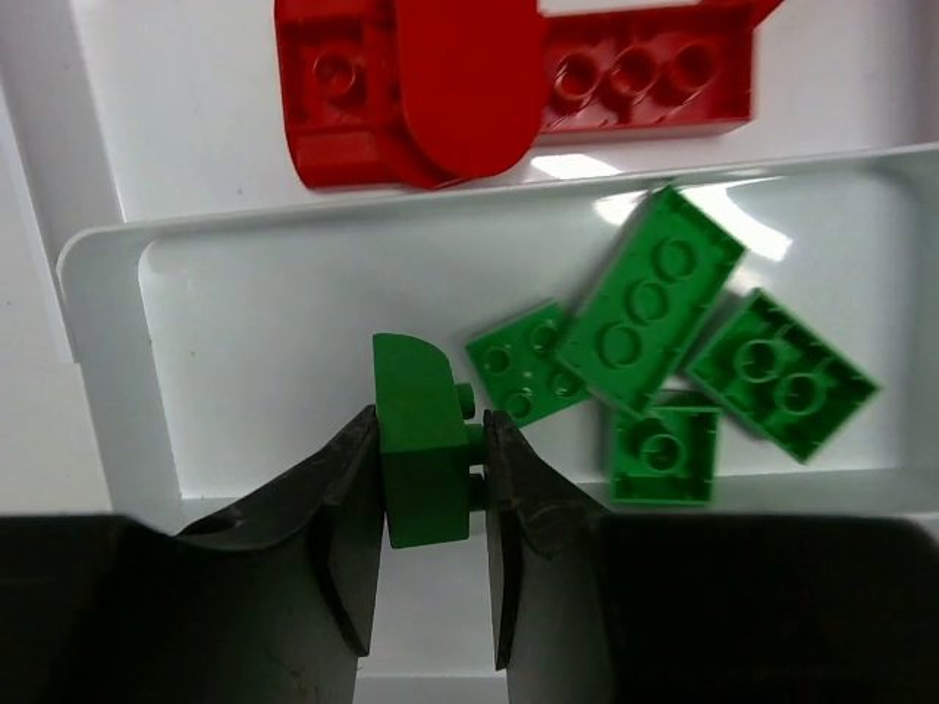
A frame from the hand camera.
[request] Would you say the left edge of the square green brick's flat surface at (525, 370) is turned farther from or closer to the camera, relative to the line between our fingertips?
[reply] Farther.
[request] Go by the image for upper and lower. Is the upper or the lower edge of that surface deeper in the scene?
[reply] Lower.
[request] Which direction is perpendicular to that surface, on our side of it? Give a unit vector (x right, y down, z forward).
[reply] x=-0.15, y=0.19, z=-0.97
